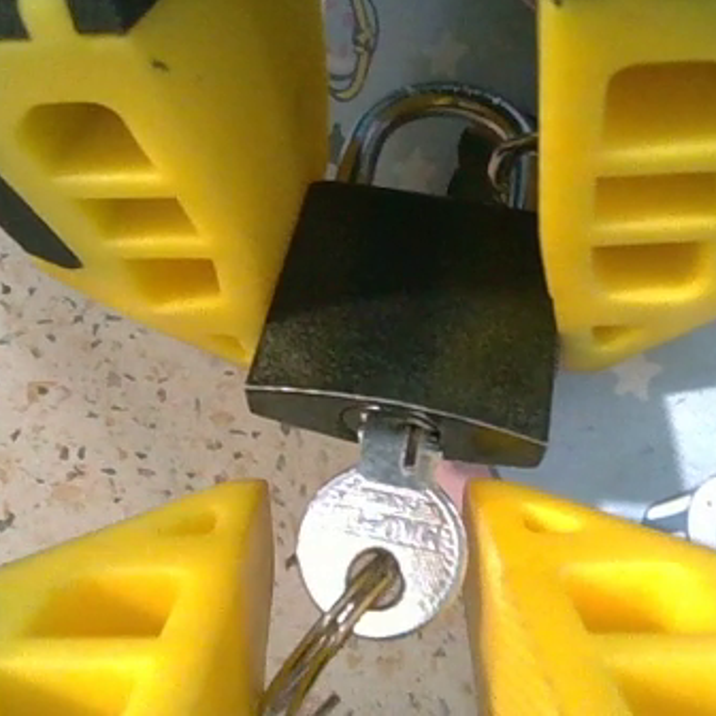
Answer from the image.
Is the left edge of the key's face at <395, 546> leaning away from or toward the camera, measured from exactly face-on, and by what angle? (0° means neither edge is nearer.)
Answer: away by 5°
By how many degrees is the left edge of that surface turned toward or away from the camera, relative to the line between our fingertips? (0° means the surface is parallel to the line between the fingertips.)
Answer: away by 7°
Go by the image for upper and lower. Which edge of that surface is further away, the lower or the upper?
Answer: lower
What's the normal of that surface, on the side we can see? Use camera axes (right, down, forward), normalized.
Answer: x=-0.12, y=0.14, z=-0.98
